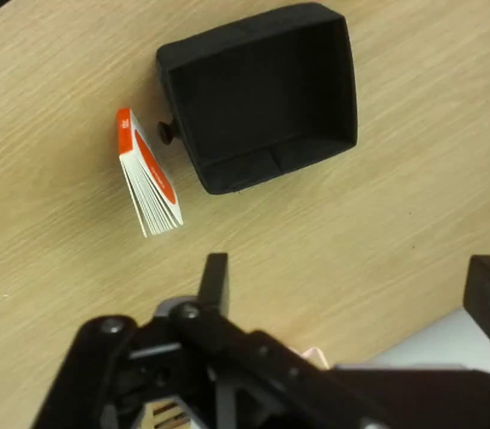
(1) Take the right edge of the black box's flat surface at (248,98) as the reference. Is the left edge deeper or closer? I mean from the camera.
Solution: closer
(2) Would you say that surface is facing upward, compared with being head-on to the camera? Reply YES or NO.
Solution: NO
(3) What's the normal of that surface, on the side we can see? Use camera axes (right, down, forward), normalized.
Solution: x=0.23, y=0.52, z=-0.82
